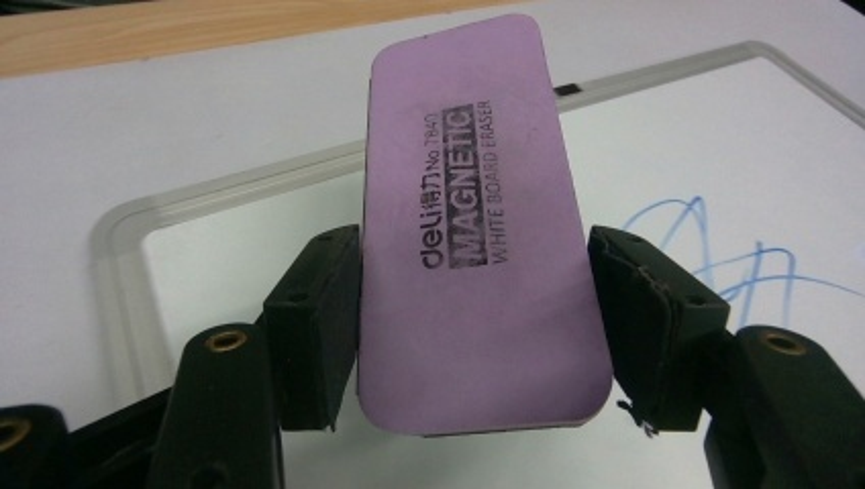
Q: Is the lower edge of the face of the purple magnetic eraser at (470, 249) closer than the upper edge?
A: Yes
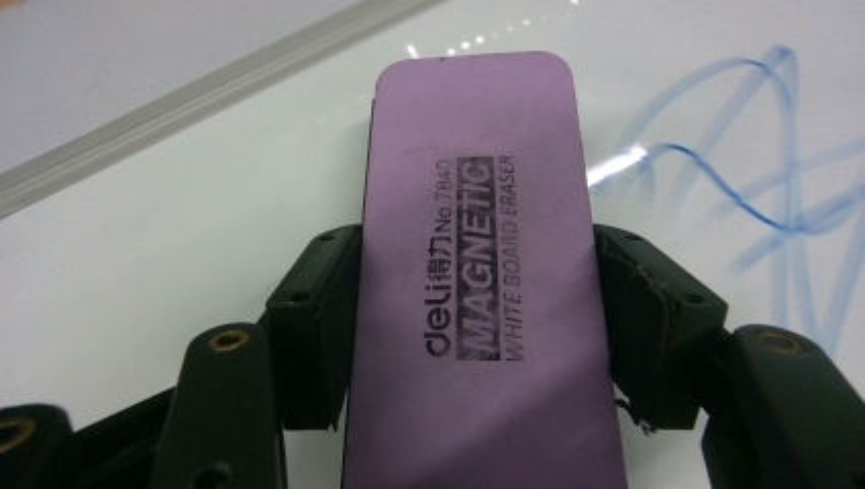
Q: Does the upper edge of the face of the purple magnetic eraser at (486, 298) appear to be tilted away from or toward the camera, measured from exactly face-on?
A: Away
